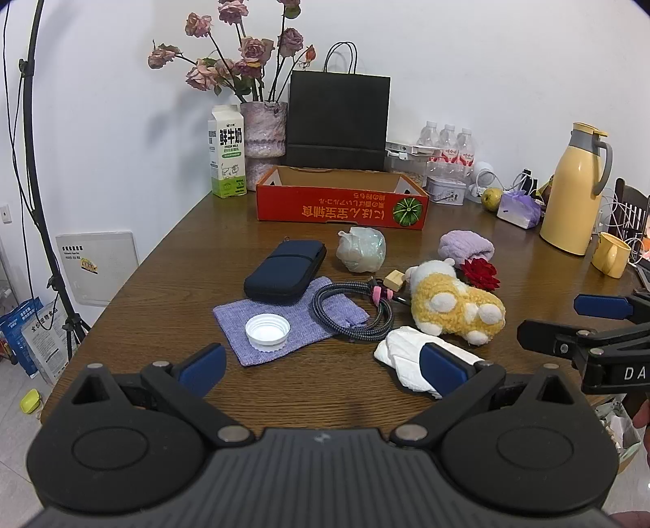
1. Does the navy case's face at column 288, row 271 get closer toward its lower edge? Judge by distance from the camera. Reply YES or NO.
YES
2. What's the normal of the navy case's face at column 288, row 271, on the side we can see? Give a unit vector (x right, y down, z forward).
(0.03, -0.86, -0.51)
